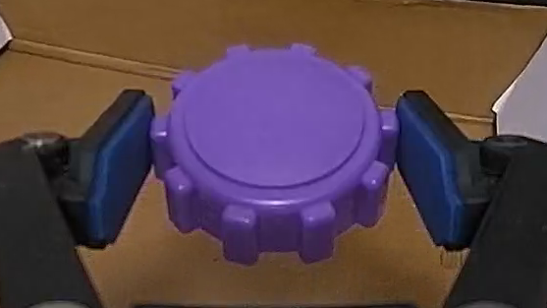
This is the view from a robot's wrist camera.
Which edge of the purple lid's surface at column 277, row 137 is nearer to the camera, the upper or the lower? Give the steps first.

Normal (right, down, forward): x=0.03, y=-0.59, z=-0.81
Result: Lower

